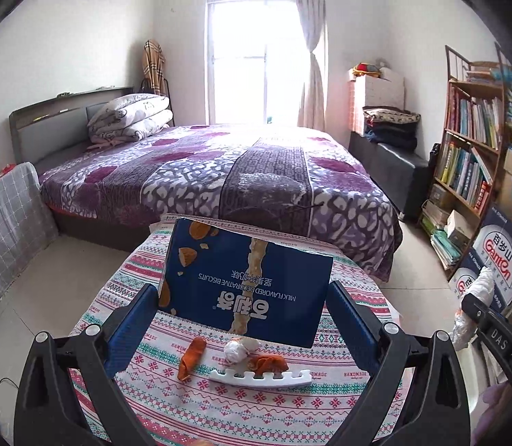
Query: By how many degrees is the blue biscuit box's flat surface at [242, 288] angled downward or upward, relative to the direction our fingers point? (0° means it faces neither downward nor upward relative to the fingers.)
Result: up by 28 degrees
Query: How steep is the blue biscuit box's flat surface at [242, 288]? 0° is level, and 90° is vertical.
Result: 42 degrees
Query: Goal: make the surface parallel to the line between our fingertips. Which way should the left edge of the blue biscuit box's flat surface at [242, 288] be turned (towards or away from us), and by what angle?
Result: turn it away from us by 2 degrees
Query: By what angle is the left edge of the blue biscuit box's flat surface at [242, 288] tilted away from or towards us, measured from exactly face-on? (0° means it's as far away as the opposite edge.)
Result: towards by 3 degrees
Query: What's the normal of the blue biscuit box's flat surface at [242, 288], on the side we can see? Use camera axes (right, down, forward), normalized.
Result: (0.12, -0.23, -0.96)
